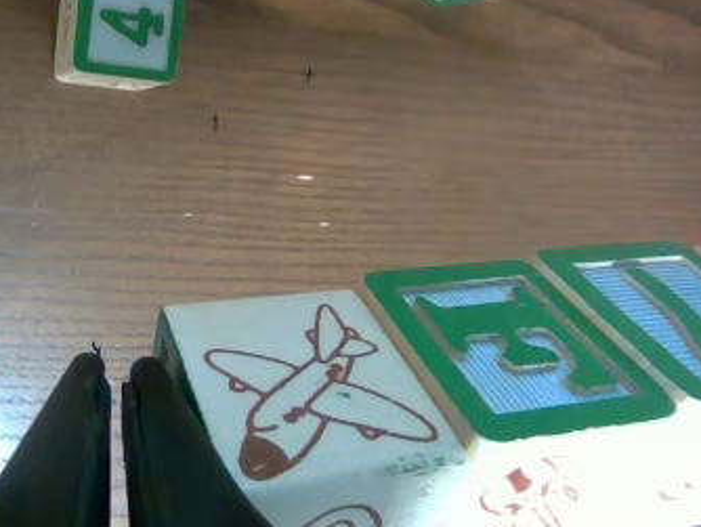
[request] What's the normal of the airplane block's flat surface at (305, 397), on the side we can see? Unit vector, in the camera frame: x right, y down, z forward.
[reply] (0.23, -0.72, -0.65)
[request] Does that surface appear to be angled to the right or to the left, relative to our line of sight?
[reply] to the right
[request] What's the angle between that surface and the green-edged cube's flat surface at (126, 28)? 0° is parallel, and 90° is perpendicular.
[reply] 57 deg
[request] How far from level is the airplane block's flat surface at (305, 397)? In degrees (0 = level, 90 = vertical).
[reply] 57 deg
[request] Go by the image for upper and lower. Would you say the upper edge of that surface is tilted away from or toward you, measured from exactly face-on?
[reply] away from me
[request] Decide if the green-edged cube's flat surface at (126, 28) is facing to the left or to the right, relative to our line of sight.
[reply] to the right
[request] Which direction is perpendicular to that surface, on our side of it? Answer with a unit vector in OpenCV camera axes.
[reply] (0.55, 0.15, -0.82)
